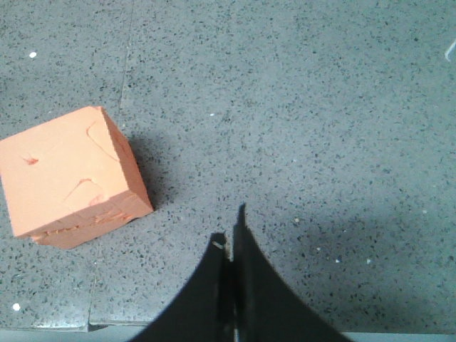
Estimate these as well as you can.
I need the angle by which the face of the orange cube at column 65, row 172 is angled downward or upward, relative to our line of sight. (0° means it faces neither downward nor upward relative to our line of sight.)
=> upward by 21 deg
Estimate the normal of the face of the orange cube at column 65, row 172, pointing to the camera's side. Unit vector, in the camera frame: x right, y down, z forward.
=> x=-0.03, y=-0.32, z=-0.95
